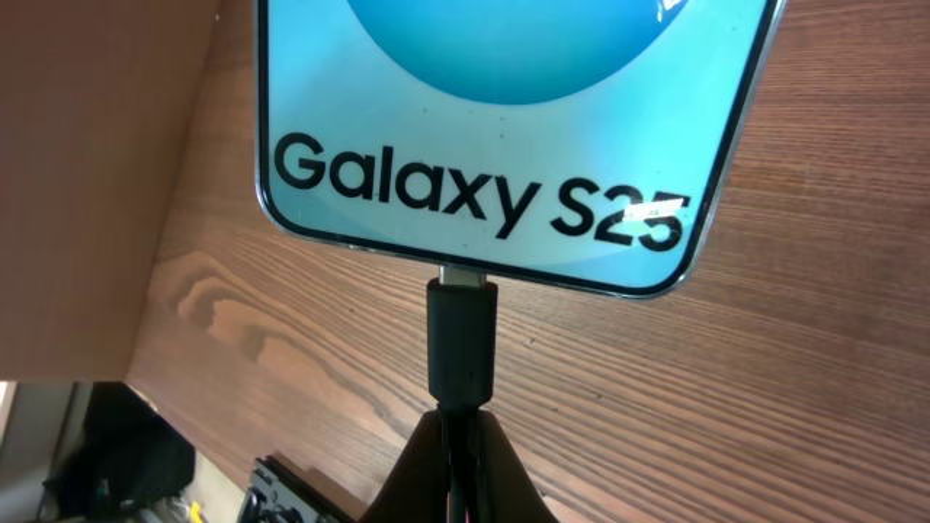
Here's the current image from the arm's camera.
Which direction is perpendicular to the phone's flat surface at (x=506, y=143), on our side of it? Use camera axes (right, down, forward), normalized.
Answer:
[-0.15, 0.30, -0.94]
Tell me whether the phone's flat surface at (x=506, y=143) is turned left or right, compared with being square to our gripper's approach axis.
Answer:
Left.
